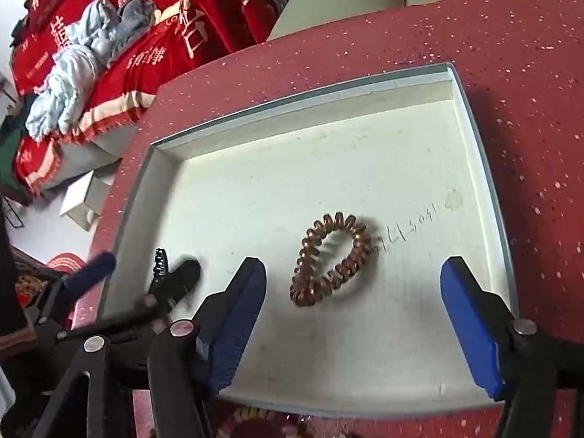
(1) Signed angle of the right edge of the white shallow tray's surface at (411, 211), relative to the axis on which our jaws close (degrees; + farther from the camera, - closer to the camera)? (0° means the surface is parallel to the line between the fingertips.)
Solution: -18
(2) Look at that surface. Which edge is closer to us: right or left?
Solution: right
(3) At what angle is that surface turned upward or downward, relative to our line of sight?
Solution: up by 27°
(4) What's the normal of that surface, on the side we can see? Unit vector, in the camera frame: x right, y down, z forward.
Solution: (-0.45, -0.43, -0.78)
